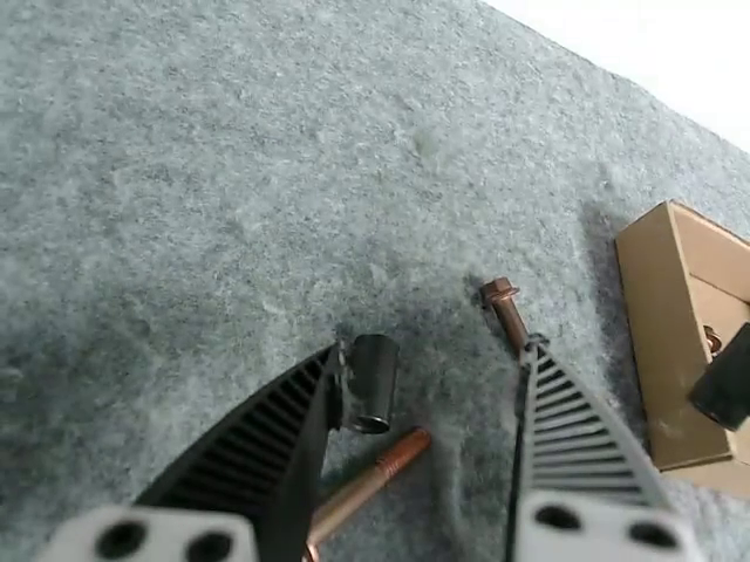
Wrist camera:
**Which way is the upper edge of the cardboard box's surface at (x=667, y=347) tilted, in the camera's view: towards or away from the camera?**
Away from the camera

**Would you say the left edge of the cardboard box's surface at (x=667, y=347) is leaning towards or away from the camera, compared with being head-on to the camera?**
Away from the camera

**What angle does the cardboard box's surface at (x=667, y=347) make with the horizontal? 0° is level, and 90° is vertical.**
88 degrees

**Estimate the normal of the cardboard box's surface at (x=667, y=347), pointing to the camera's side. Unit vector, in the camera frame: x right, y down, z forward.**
(-0.89, -0.33, -0.30)

